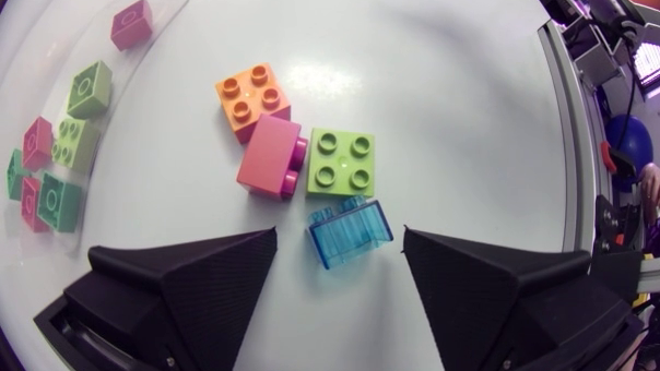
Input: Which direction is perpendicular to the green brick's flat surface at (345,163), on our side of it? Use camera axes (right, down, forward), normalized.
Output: x=0.12, y=-0.13, z=-0.98
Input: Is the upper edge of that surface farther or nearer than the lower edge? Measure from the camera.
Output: Farther
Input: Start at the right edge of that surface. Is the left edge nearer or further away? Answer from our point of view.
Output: Nearer
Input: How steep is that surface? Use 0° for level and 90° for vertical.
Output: 3°
